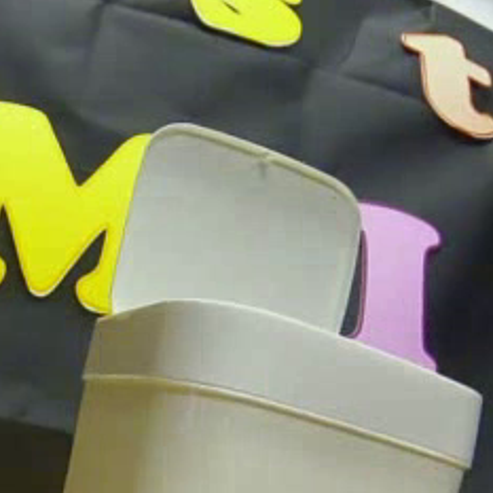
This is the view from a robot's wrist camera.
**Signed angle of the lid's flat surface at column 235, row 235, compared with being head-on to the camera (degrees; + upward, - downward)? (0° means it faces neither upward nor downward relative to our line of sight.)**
11

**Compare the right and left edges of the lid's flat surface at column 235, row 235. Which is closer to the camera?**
the left edge

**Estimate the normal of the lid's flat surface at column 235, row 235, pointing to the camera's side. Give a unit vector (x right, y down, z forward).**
(0.44, -0.15, -0.88)

